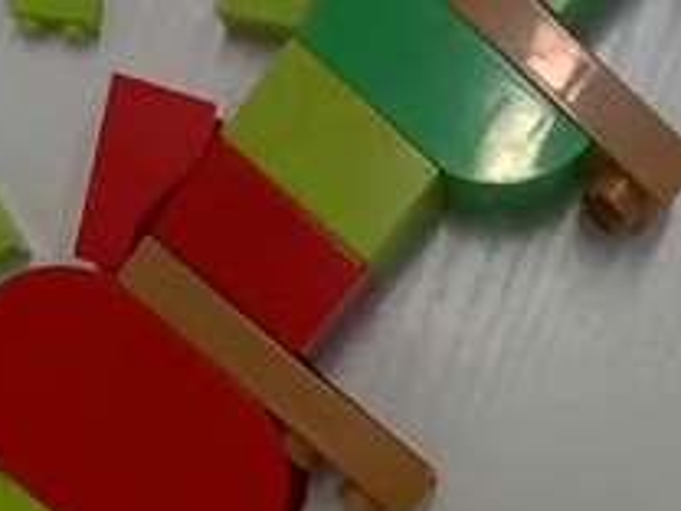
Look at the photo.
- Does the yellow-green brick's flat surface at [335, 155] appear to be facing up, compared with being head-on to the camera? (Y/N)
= Y
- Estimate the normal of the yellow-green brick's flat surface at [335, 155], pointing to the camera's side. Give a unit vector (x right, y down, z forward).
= x=-0.12, y=-0.12, z=-0.99
